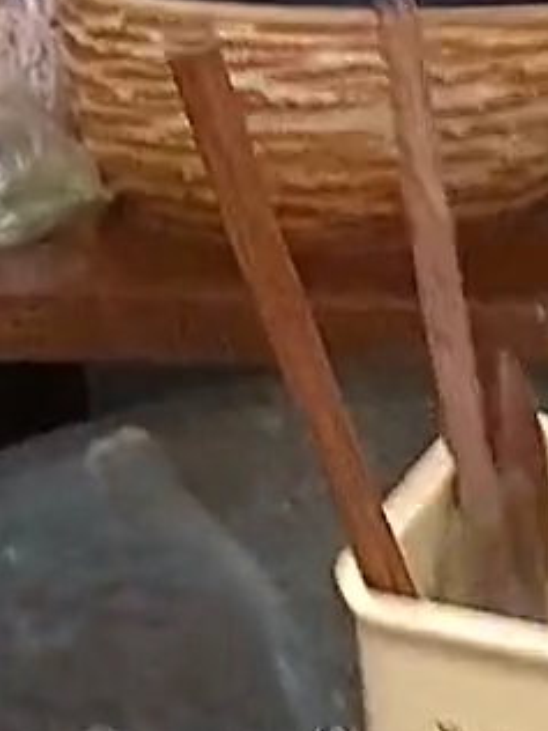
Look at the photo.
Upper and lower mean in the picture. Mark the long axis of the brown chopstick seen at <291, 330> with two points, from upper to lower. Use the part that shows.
<196, 54> and <398, 603>
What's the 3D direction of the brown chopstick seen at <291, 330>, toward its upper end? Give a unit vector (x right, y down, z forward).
x=-0.37, y=-0.90, z=-0.23
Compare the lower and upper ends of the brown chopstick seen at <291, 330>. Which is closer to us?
upper
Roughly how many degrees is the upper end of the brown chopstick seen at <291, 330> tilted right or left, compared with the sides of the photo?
20° left
